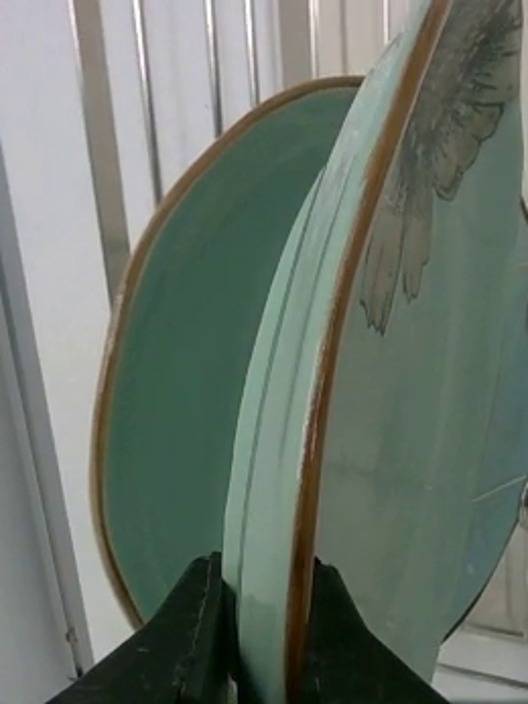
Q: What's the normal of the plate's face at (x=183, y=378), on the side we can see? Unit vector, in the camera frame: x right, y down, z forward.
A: x=0.47, y=0.08, z=-0.88
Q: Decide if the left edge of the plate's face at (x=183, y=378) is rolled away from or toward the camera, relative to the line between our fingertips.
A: toward
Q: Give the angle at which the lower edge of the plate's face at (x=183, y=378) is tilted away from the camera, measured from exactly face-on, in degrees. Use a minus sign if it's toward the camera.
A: 7
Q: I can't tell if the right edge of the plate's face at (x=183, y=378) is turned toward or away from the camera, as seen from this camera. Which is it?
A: away
